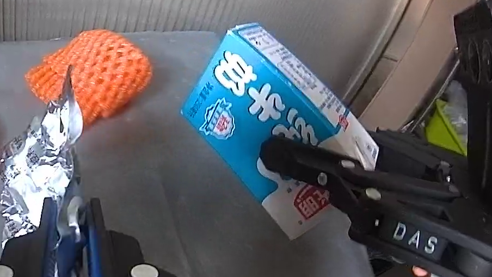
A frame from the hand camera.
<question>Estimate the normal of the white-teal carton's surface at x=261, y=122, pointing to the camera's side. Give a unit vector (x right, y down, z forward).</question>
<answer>[-0.44, 0.36, -0.82]</answer>
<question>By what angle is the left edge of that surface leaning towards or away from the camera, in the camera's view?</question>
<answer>25 degrees away.</answer>
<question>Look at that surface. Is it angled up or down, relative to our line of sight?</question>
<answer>Down.</answer>
